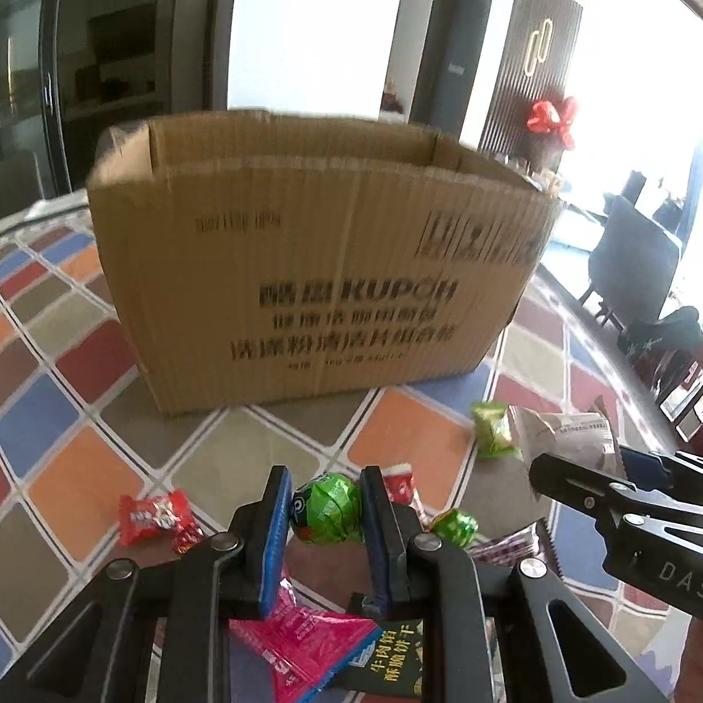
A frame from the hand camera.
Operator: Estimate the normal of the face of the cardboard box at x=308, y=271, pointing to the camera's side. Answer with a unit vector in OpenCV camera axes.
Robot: (0.29, 0.73, -0.62)
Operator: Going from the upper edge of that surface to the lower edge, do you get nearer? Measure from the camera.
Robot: No
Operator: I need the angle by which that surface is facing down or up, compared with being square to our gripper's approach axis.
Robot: 39 degrees down
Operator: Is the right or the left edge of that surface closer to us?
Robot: The left edge
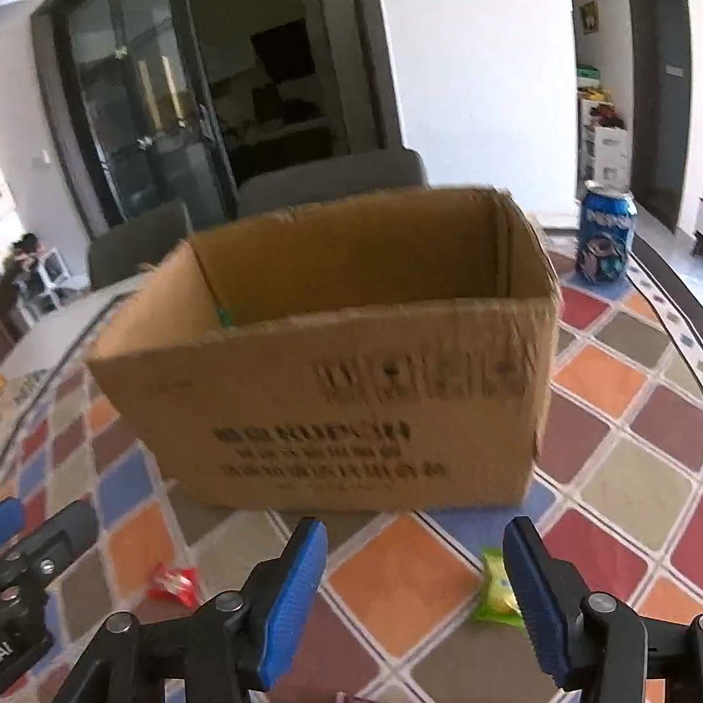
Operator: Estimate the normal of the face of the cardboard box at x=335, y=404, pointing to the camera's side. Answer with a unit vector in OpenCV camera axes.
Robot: (-0.15, 0.65, -0.75)
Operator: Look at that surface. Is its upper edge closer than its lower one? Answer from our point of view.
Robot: Yes
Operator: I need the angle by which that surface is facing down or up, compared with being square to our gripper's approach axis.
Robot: 35 degrees down
